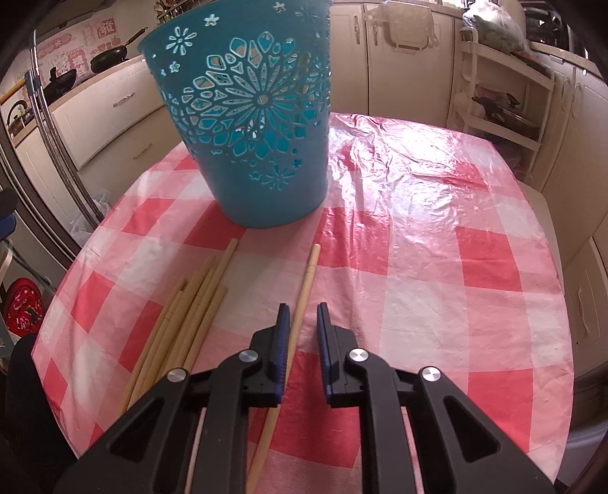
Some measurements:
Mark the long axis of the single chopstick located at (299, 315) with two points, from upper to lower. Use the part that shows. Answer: (316, 243) and (282, 387)
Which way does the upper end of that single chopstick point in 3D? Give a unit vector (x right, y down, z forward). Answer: x=0.20, y=-0.76, z=0.62
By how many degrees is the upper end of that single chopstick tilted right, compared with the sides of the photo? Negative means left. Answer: 13
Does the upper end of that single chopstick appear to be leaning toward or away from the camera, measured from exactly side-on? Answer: Away from the camera
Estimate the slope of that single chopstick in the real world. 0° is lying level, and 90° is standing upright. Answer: 1°
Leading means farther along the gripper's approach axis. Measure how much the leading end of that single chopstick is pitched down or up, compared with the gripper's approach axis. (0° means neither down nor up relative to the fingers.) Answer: 38° up
